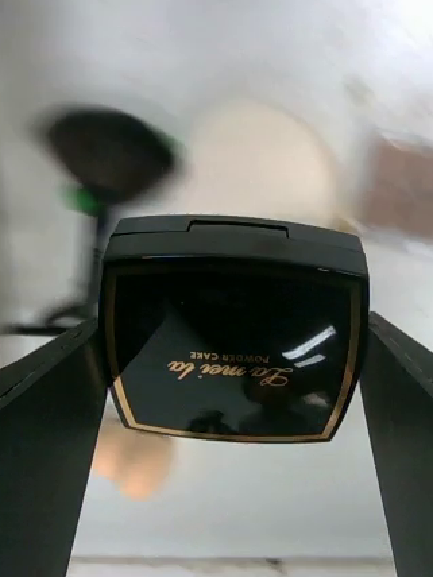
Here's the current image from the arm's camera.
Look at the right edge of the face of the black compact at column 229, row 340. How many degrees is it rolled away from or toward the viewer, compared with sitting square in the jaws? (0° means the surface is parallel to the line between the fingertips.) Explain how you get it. Normal (right, down, forward): x=-0.13, y=0.45, z=-0.88
Line between the fingertips: x=1.00, y=-0.01, z=-0.07
Result: toward by 4 degrees
